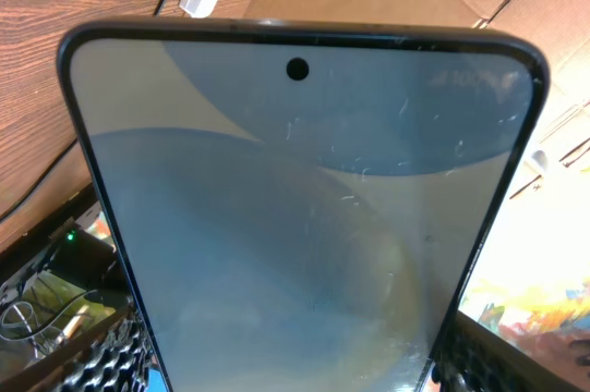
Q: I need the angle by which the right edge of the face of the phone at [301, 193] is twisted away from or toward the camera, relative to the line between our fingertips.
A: 2 deg toward
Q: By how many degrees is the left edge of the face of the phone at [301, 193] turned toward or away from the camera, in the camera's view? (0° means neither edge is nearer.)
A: 2 deg away
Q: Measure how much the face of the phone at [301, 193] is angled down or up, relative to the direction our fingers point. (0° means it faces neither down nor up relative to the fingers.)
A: 3 deg down
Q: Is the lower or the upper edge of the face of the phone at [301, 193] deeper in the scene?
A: Lower
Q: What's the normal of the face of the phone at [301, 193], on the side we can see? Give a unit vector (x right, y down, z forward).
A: [-0.05, 0.49, -0.87]
